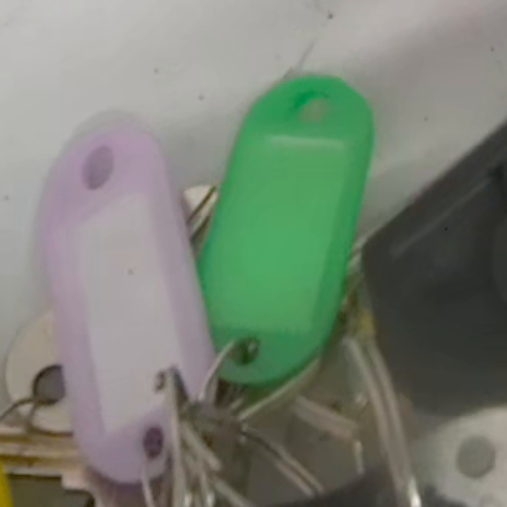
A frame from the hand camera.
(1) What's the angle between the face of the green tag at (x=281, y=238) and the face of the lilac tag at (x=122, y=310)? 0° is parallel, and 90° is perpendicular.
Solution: 11 degrees
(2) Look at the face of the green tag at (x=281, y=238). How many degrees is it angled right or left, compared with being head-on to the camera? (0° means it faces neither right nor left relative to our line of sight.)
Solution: left by 5 degrees
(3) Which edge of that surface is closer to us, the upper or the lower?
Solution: lower
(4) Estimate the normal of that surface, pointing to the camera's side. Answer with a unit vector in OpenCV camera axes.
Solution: (-0.11, -0.34, -0.93)
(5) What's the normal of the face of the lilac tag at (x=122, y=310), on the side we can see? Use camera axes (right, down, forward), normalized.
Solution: (-0.24, -0.20, -0.95)
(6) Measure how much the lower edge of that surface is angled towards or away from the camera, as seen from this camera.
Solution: towards by 10 degrees
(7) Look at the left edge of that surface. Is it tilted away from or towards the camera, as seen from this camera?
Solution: away
